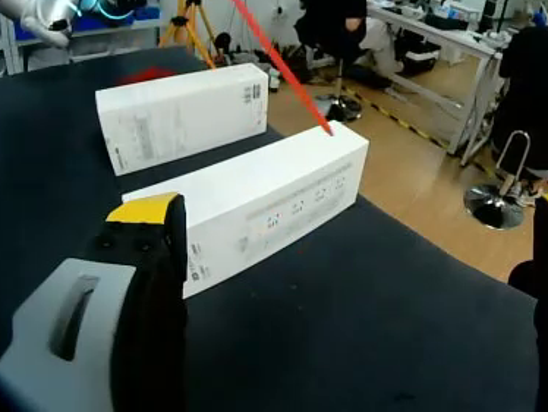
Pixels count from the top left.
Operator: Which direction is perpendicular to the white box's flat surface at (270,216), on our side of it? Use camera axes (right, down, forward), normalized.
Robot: [0.59, 0.59, -0.55]
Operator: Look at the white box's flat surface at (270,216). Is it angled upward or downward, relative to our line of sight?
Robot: Downward
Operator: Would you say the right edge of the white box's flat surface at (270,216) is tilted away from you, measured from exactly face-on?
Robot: Yes
